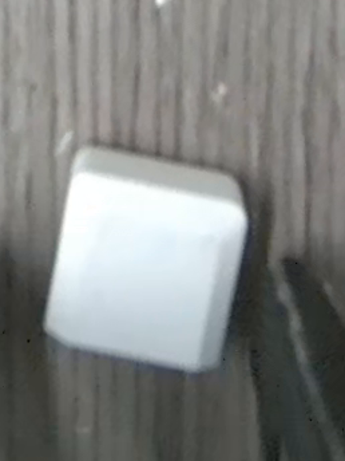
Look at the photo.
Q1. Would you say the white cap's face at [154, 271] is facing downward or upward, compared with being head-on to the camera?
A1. downward

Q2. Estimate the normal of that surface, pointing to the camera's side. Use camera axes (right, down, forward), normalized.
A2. (-0.01, 0.45, -0.89)

